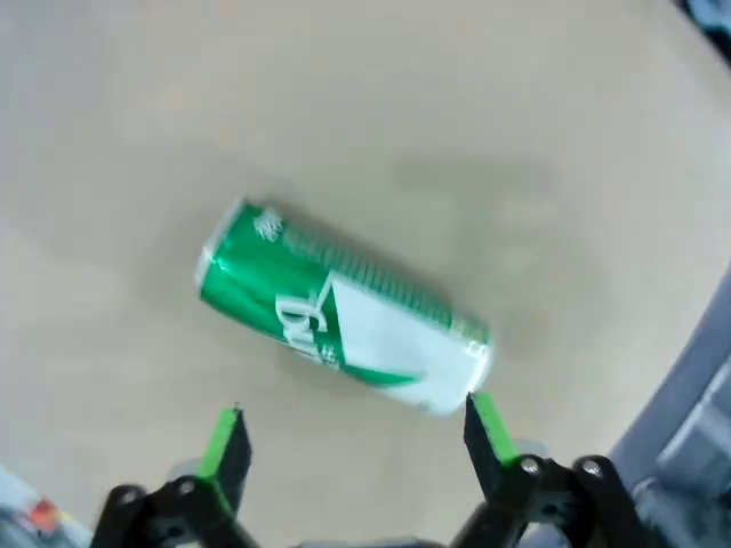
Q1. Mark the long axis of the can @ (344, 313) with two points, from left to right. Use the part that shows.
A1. (209, 238) and (481, 385)

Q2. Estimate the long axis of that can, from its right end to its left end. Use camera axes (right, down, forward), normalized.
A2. x=-0.86, y=-0.49, z=-0.14

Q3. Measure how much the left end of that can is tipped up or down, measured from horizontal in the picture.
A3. 28° up

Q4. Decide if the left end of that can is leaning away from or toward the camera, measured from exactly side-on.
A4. toward

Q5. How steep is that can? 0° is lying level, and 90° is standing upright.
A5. 1°

